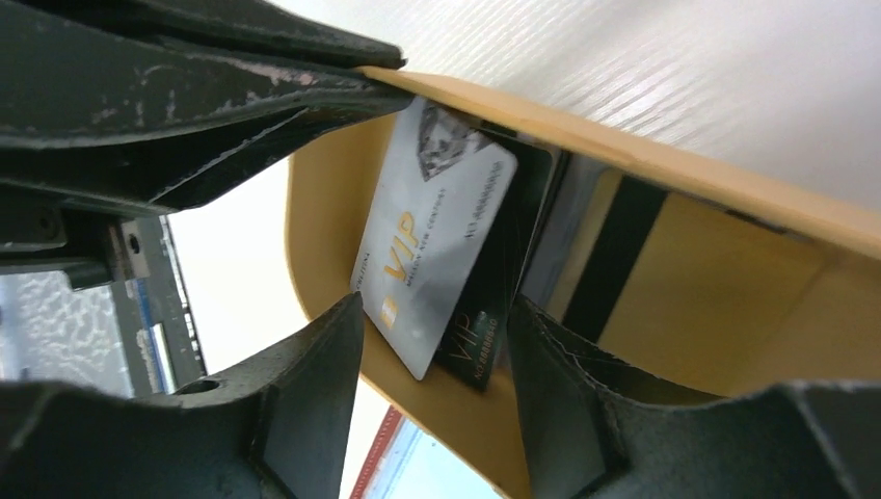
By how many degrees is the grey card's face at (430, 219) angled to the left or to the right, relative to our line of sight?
42 degrees left
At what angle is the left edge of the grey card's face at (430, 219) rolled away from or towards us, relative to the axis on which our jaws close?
41 degrees away
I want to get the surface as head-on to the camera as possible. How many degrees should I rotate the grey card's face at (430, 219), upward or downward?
Turn it 8 degrees up
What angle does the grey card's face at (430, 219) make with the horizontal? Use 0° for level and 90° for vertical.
9 degrees
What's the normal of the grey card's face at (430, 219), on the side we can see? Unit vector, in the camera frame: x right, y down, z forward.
[-0.65, 0.15, -0.74]
